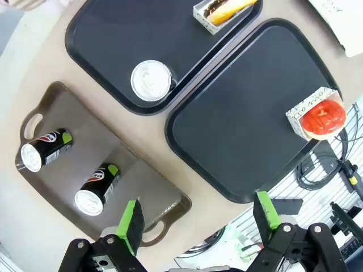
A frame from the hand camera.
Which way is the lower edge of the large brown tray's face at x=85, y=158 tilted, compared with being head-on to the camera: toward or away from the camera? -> away
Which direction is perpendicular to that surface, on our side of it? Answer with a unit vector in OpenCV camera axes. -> (-0.03, 0.30, -0.95)
